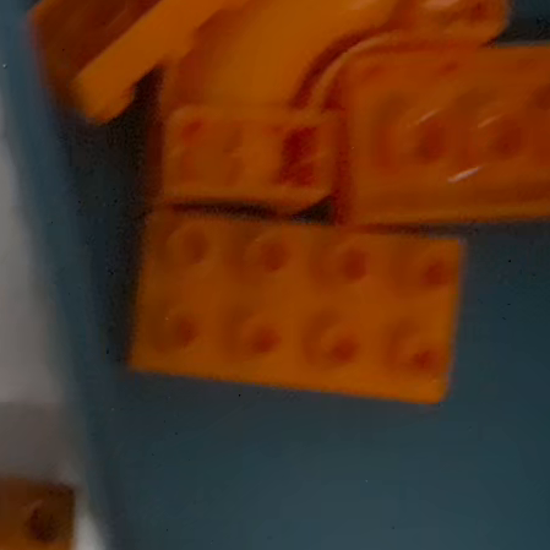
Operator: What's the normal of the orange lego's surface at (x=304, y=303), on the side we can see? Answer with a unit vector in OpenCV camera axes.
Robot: (0.40, -0.15, -0.90)
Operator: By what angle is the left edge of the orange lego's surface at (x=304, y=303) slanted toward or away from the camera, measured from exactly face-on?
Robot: 25° toward
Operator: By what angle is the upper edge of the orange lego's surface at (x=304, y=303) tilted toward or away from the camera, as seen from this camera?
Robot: 8° away
